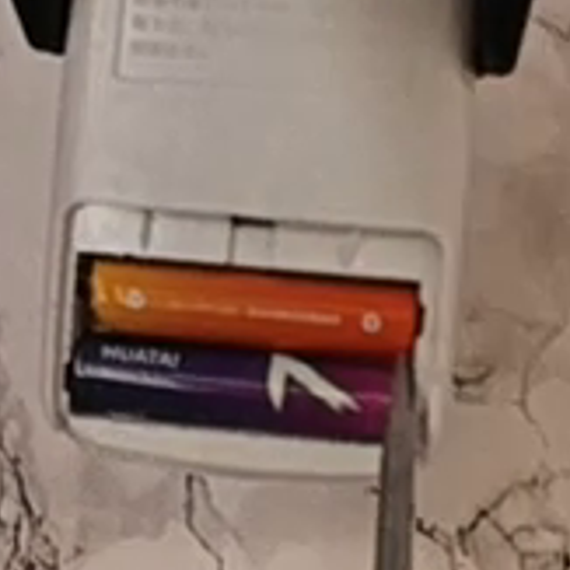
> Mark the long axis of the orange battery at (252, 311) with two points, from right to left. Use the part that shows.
(418, 324) and (86, 296)
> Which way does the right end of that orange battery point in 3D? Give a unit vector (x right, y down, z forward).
[0.99, 0.08, -0.07]
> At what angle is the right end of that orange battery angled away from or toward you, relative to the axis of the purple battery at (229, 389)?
0°
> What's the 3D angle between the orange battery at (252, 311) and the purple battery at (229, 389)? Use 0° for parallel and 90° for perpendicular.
1°
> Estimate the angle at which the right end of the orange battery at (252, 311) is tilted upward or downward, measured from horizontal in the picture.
down by 5°
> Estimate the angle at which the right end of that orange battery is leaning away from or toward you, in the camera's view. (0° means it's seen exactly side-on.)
toward by 6°
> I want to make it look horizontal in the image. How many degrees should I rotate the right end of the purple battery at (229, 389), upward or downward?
turn it up by 6°
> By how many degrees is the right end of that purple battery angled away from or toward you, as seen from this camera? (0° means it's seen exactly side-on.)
toward by 6°
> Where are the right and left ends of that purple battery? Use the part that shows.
(390, 405) and (68, 372)
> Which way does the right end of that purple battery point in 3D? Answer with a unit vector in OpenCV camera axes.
[0.99, 0.09, -0.07]
